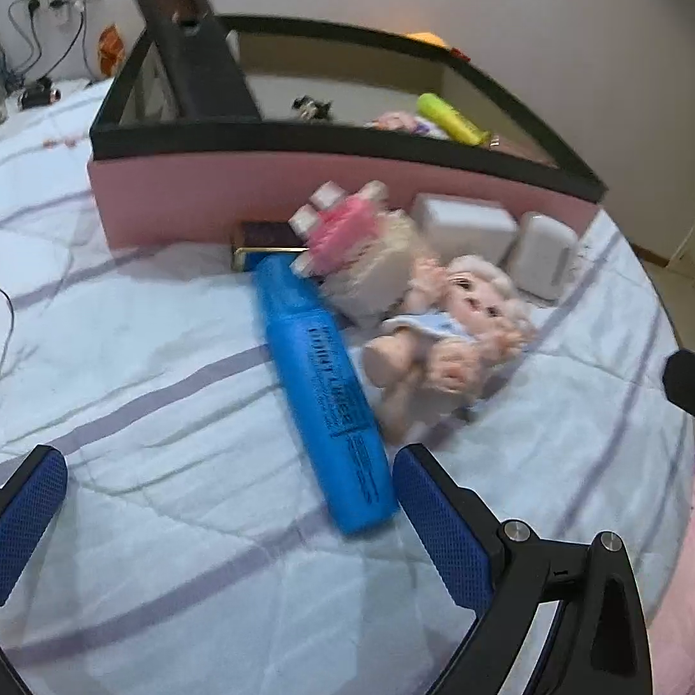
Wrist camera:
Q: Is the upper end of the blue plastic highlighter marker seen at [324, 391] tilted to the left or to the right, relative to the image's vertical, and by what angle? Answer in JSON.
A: {"direction": "left", "degrees": 21}
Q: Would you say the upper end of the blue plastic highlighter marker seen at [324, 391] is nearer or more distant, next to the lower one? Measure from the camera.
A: more distant
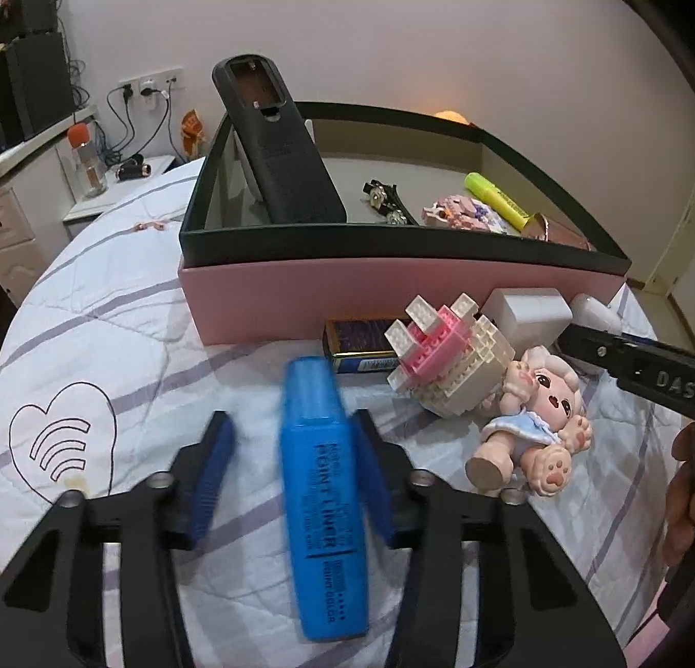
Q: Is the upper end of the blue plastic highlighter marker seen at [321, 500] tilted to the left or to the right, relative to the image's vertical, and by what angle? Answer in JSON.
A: {"direction": "left", "degrees": 7}
